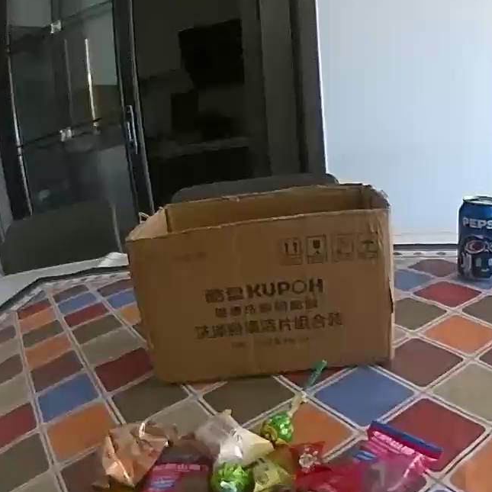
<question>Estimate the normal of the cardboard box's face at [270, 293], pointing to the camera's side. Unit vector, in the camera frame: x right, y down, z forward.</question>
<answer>[-0.11, 0.30, -0.95]</answer>
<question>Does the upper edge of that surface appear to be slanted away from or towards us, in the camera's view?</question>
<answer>towards us</answer>
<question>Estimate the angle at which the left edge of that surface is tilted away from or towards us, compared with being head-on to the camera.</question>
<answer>away from us by 4°</answer>
